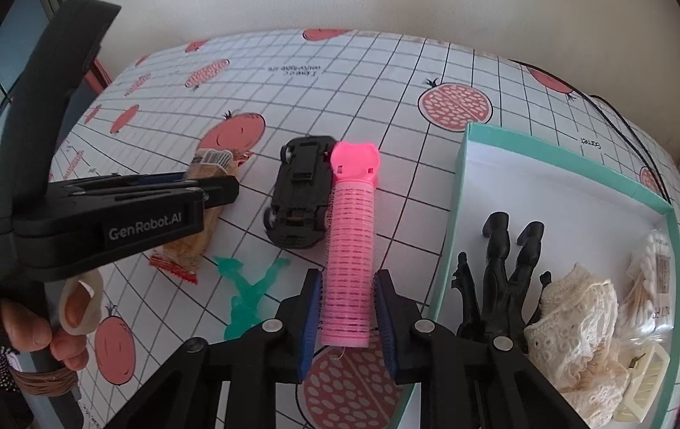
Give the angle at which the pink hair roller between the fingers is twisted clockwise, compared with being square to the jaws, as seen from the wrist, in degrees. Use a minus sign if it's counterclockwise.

6

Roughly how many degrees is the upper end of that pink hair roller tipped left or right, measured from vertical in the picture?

4 degrees right

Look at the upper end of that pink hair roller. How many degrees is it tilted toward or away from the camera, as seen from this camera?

17 degrees away

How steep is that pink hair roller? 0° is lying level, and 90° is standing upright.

6 degrees

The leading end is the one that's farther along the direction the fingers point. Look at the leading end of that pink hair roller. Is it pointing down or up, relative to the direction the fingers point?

up

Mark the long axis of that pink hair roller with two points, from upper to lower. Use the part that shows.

(357, 142) and (342, 346)

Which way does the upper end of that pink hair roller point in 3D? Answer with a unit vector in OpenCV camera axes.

(0.08, -0.93, 0.36)

